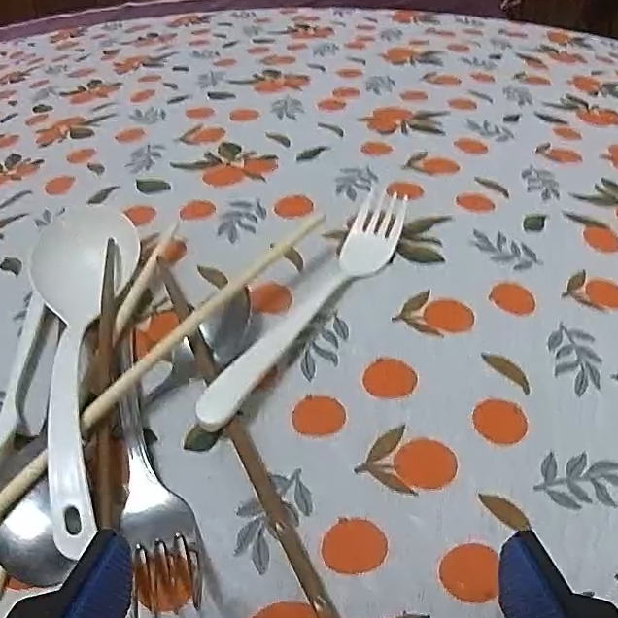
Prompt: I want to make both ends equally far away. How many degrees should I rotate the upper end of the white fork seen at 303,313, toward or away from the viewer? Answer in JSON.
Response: {"turn": "toward", "degrees": 46}

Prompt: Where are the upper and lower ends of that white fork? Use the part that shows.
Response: 408,203 and 199,424

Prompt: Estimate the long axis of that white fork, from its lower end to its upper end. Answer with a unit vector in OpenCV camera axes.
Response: x=0.50, y=-0.53, z=0.69

